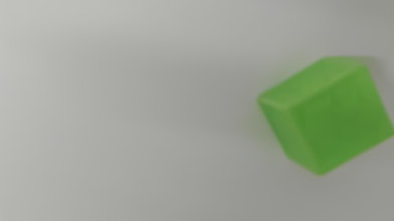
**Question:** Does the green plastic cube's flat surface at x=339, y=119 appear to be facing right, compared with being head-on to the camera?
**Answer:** yes

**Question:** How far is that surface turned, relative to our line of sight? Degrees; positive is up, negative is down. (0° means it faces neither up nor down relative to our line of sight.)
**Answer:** -8

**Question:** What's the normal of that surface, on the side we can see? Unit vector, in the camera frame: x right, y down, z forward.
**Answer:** x=0.22, y=0.10, z=-0.97

